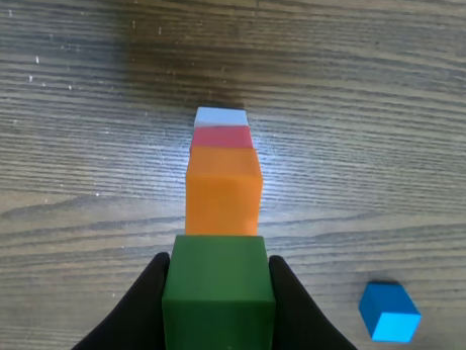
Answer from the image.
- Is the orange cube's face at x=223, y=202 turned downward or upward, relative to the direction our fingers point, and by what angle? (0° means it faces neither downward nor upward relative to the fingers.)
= Up by 9°
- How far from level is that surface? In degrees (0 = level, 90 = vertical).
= 5°
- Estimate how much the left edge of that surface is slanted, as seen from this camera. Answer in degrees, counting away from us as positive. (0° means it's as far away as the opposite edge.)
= 2
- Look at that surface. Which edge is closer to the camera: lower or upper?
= Upper
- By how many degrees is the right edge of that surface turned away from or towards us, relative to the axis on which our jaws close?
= Towards by 2°
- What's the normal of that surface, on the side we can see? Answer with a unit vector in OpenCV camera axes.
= x=-0.01, y=0.35, z=-0.94
